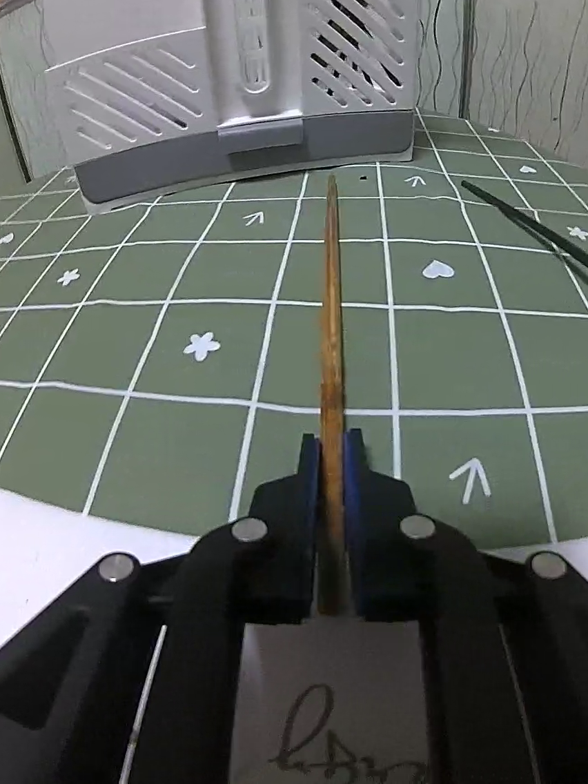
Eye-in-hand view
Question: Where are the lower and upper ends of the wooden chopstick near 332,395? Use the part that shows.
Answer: 332,614 and 331,174

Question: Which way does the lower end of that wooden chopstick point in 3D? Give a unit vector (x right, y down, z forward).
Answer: x=-0.06, y=0.78, z=-0.62

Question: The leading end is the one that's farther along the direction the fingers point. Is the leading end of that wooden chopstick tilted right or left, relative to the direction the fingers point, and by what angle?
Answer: Right by 1 deg

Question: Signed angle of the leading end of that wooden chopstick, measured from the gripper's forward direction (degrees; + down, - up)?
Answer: -30

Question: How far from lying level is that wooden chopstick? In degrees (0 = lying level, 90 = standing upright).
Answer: 1 deg

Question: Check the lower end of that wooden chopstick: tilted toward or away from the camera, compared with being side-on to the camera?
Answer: Toward

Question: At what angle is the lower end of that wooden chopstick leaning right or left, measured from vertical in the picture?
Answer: 0 deg

